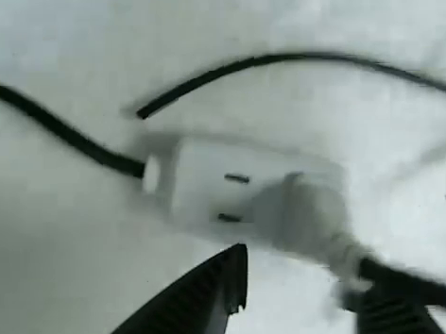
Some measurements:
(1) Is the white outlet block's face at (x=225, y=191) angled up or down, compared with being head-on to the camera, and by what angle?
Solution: down by 5°
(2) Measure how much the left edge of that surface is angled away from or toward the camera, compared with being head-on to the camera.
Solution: away from the camera by 2°
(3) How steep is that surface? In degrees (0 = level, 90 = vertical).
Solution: 3°
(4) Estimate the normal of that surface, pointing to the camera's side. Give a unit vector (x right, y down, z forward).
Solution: (-0.04, 0.03, -1.00)
